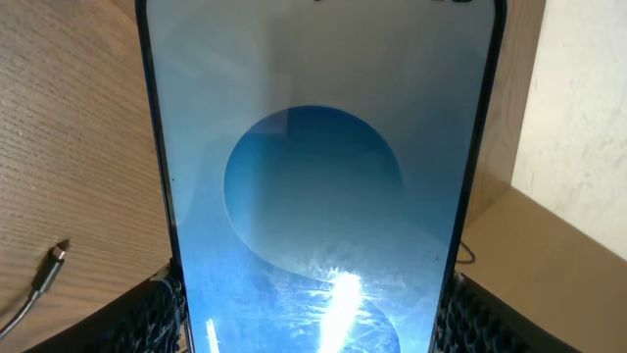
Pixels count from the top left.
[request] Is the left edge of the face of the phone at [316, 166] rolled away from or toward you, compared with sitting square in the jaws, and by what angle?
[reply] 0°
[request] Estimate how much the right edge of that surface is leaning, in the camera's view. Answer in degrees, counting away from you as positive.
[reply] 0
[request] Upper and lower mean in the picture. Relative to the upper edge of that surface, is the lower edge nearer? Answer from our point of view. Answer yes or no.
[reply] no
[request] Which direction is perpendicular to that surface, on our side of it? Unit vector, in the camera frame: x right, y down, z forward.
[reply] [-0.02, 0.34, -0.94]
